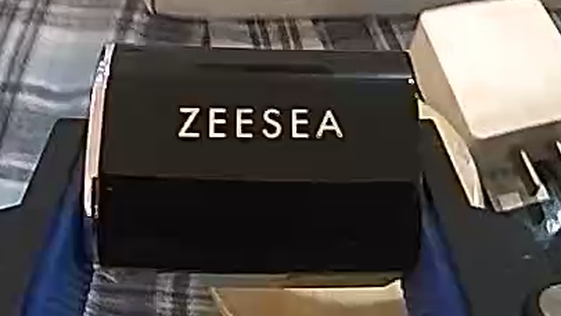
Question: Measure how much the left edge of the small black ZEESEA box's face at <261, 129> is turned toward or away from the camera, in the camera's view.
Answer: 3 degrees toward

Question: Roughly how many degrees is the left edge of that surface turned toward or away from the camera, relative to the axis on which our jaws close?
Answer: 1 degree toward

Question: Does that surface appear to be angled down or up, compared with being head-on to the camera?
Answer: up

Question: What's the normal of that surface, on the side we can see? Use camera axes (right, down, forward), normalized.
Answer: [0.07, -0.40, -0.91]

